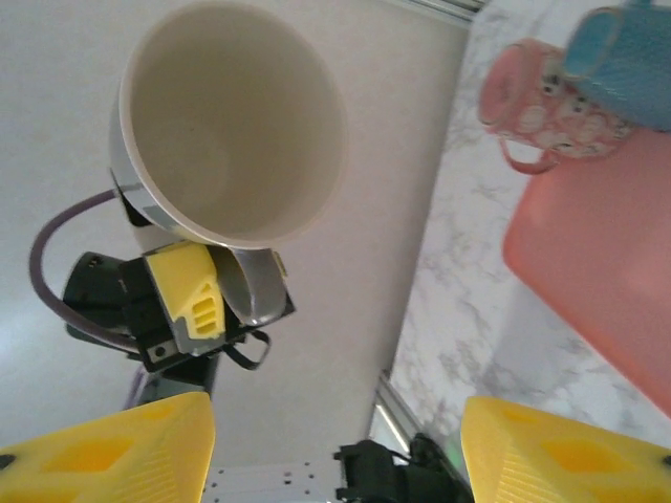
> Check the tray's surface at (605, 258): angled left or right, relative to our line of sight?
Left.
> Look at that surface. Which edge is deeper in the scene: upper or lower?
The upper edge.
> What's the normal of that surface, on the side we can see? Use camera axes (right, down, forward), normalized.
x=-0.96, y=-0.20, z=-0.22
